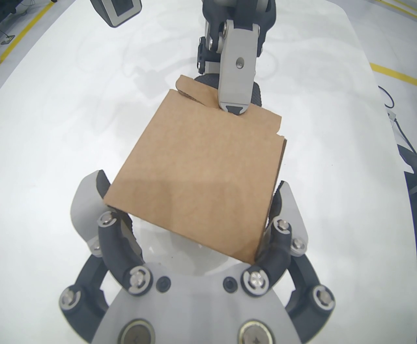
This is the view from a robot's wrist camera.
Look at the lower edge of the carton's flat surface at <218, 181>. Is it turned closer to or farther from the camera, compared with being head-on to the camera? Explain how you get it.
Normal (right, down, forward): [0.15, -0.28, -0.95]
Result: Closer.
